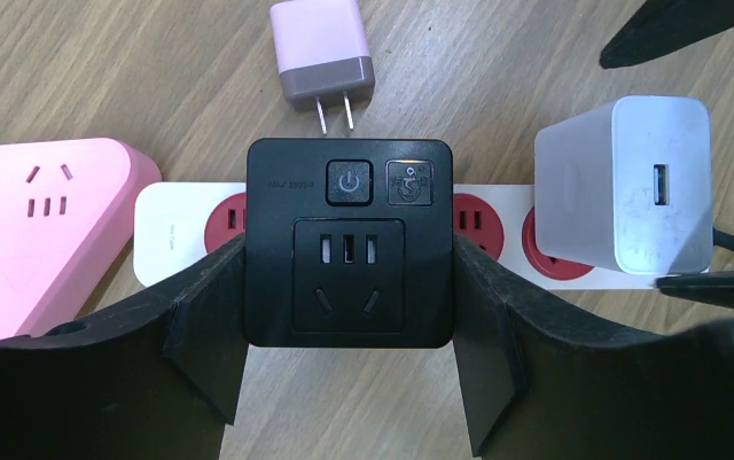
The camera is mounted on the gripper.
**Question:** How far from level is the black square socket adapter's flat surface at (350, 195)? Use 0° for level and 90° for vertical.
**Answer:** 2°.

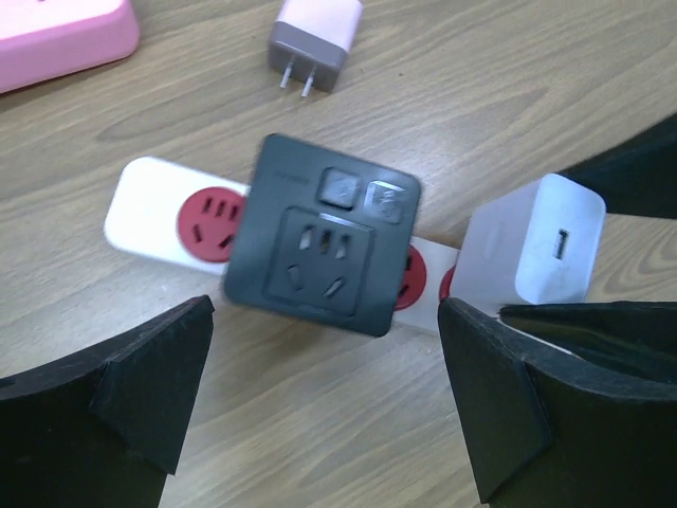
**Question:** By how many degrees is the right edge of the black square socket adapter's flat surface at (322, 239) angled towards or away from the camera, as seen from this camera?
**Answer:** Away by 6°.

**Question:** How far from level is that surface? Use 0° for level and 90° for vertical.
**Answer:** 3°.

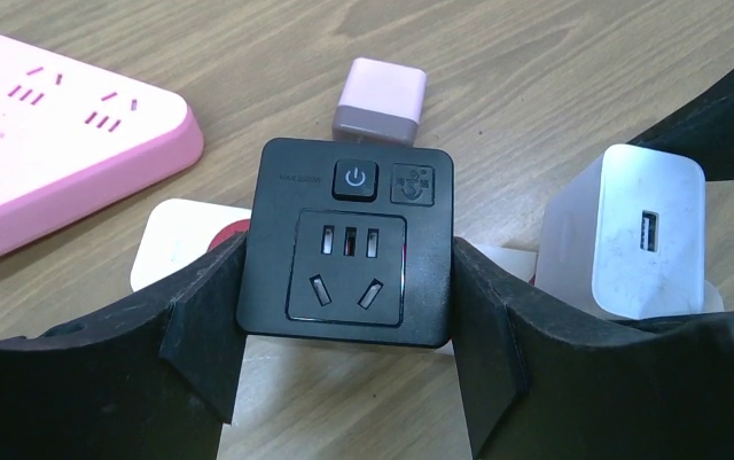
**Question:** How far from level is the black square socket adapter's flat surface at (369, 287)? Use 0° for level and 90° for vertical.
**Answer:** 0°.

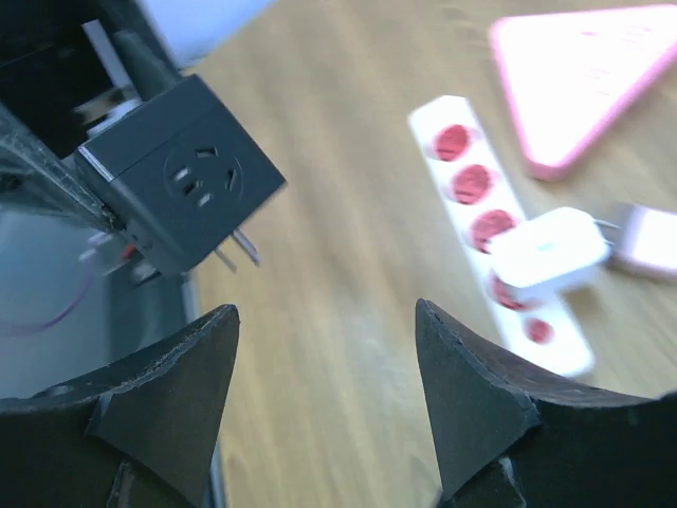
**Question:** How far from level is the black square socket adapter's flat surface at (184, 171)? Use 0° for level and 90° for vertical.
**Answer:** 55°.

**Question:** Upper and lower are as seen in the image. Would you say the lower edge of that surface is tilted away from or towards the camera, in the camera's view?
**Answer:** Towards.

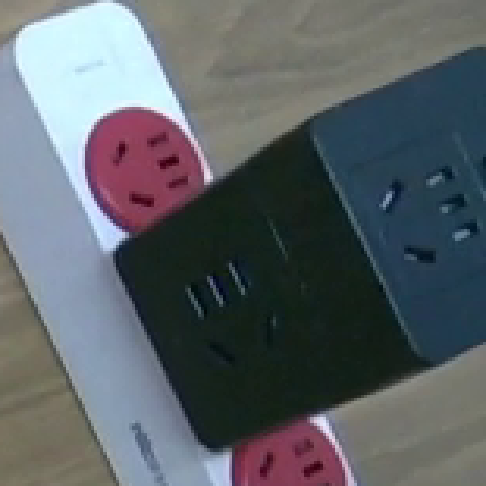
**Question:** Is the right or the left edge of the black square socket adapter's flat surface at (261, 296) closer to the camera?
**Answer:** Right.

